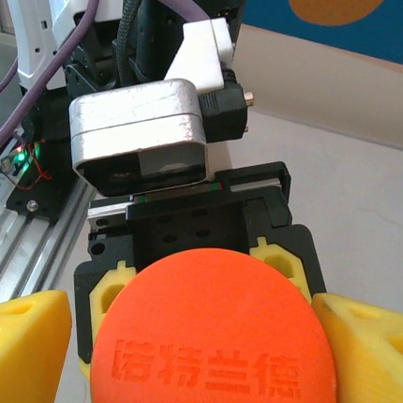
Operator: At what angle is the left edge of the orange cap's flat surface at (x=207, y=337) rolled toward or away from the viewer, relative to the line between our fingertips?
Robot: Away by 3°
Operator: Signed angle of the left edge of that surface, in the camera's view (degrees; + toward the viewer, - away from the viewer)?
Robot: 0
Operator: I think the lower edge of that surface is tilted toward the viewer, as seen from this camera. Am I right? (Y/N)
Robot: Y
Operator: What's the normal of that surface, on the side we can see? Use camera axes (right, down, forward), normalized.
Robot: [-0.01, -0.47, -0.88]
